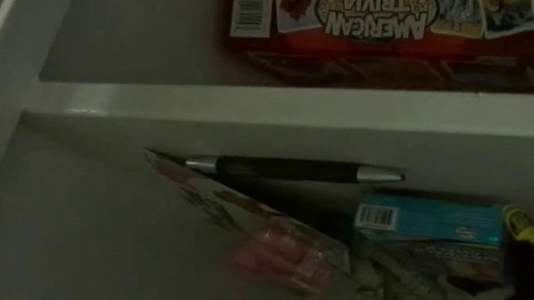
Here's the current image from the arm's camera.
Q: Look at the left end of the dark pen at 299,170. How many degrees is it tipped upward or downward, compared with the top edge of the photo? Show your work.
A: Ends: left 185,163; right 404,176
Result: Up by 4 degrees.
